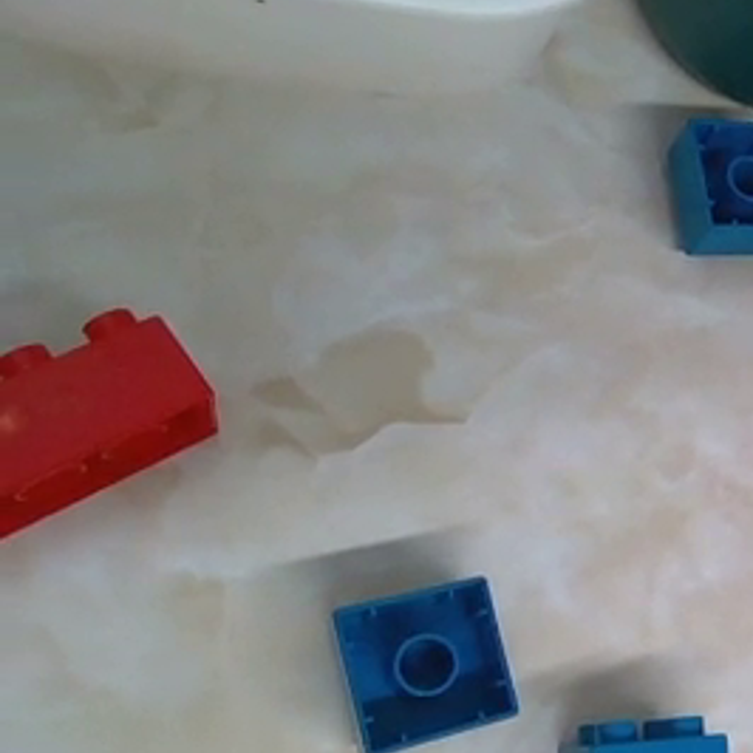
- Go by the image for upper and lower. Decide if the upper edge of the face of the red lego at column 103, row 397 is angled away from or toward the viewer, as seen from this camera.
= Away.
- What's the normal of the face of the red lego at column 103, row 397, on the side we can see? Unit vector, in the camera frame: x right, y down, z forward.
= [0.06, -0.28, -0.96]
